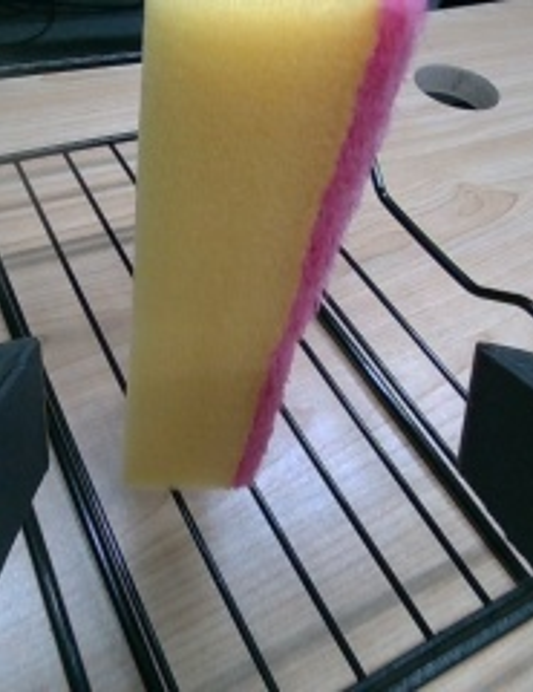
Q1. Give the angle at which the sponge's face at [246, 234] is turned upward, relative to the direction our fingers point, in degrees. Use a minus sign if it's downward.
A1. -30

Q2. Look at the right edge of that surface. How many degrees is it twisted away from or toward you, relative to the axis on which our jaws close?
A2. 11° toward

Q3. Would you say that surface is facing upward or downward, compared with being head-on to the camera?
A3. down

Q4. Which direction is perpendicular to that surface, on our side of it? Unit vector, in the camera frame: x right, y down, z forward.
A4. x=-0.10, y=0.73, z=-0.68

